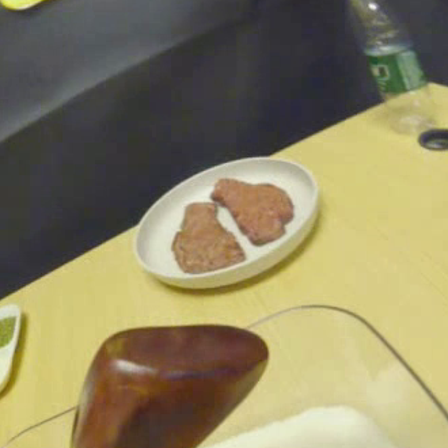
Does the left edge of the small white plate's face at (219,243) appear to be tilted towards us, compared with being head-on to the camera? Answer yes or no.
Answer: no
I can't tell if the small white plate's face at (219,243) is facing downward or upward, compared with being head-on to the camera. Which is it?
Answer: upward
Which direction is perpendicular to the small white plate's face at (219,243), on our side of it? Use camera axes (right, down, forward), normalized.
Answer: [-0.37, -0.75, -0.55]
